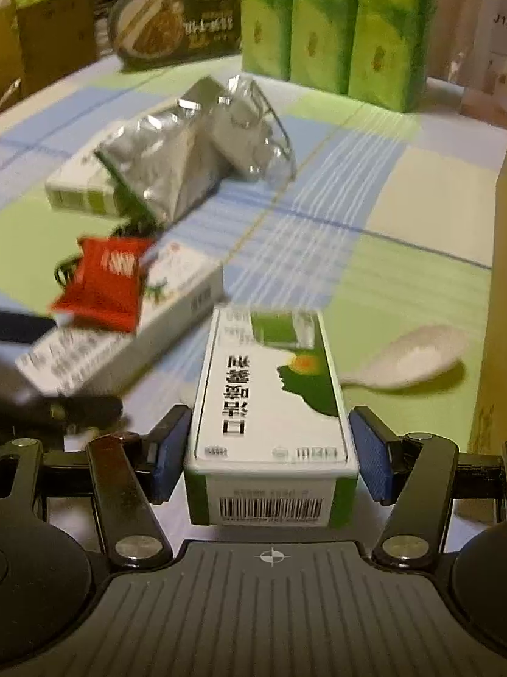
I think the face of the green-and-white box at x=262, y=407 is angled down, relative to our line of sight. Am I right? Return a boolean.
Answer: false
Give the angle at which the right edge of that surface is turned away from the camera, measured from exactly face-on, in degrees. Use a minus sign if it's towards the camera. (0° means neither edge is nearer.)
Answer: 2
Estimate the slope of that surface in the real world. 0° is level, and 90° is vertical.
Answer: 14 deg
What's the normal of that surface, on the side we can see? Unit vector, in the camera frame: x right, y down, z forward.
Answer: x=0.02, y=-0.79, z=-0.62
